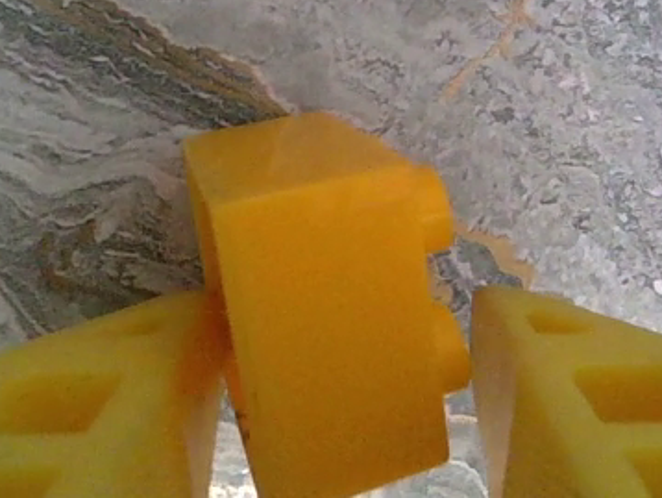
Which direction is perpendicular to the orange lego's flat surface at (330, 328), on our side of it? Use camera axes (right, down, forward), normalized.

x=0.22, y=0.37, z=-0.90

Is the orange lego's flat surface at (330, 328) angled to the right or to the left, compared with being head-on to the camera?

Right.

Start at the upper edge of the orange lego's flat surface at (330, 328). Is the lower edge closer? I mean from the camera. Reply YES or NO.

NO

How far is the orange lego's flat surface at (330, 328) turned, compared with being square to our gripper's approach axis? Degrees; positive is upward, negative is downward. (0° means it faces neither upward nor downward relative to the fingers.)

18

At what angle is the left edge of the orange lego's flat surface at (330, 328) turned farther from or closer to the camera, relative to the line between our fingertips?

14 deg closer.

